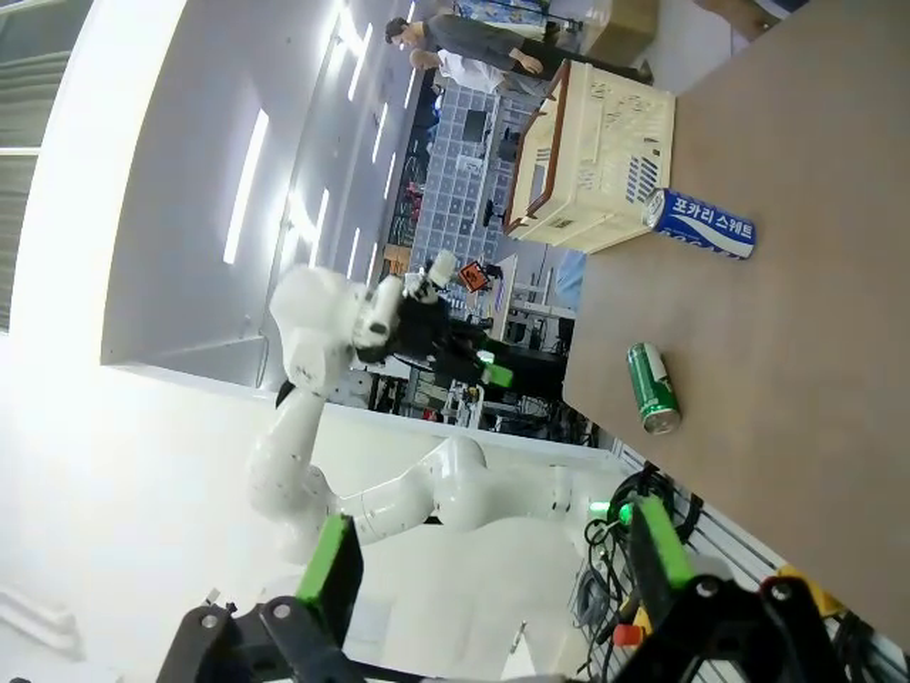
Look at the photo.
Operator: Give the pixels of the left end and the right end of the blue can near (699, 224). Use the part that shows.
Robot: (644, 205) and (754, 244)
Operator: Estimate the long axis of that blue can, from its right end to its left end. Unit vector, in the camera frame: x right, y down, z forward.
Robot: [-0.97, -0.23, -0.04]
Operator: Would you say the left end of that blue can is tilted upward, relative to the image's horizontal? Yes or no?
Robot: Yes.
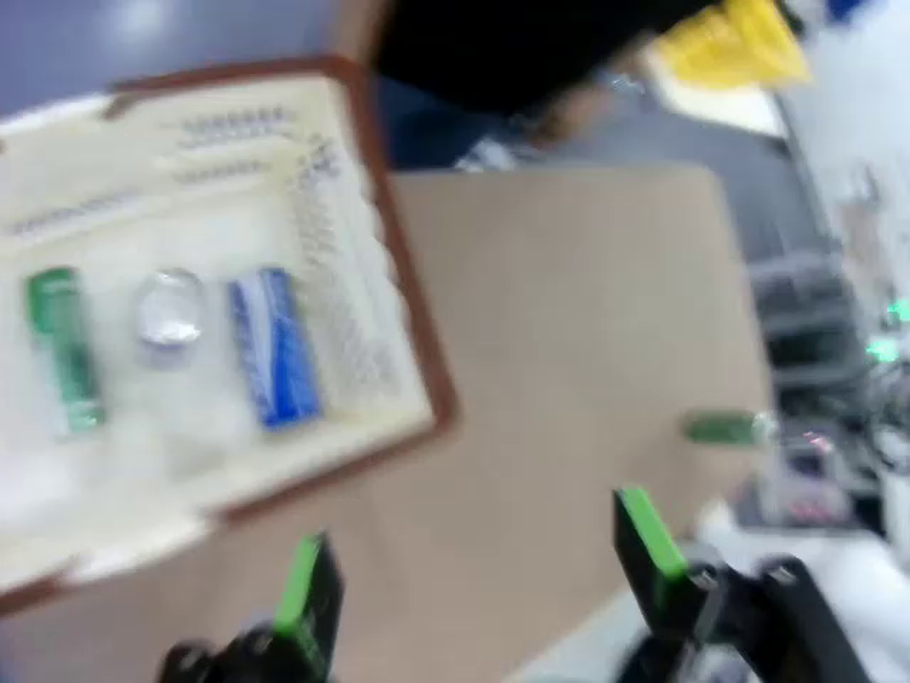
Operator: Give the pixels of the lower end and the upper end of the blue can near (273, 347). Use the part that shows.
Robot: (295, 424) and (253, 270)
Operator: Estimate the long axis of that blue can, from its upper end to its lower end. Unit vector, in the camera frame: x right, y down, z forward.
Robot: [0.26, 0.96, 0.03]
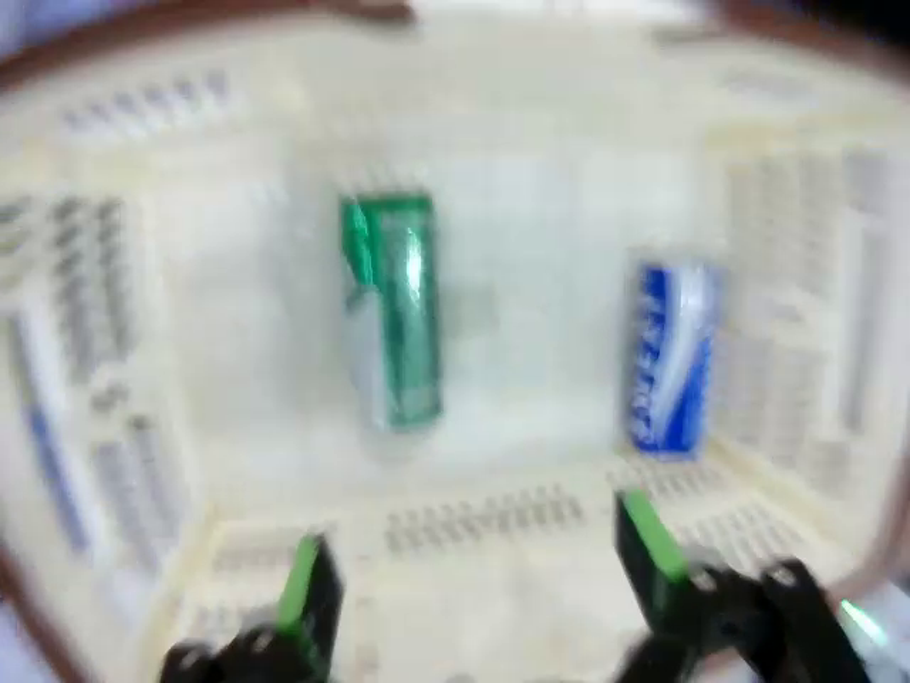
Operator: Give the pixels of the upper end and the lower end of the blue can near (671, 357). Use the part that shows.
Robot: (679, 257) and (657, 456)
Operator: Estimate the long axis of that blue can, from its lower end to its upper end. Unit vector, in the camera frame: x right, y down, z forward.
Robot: [0.01, -0.97, -0.23]
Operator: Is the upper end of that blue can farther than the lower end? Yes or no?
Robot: No.
